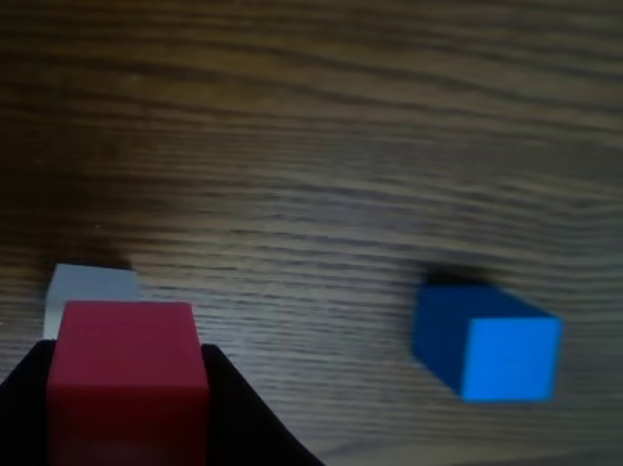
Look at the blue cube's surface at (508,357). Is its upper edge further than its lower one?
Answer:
No.
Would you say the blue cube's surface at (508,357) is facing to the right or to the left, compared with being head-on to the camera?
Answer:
Right.
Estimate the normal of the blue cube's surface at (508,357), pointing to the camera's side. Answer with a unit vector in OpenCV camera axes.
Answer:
x=0.35, y=0.23, z=-0.91
